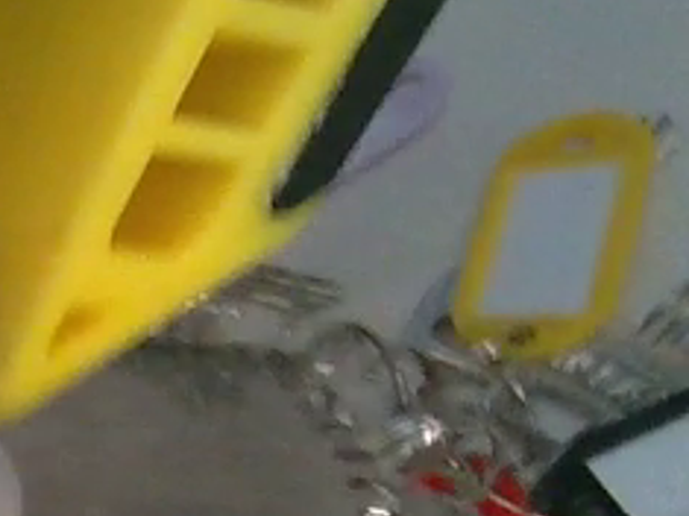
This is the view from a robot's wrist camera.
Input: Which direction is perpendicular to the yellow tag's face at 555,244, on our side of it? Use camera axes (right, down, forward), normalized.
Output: [-0.22, -0.63, -0.74]
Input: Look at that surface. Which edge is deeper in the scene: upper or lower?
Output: upper
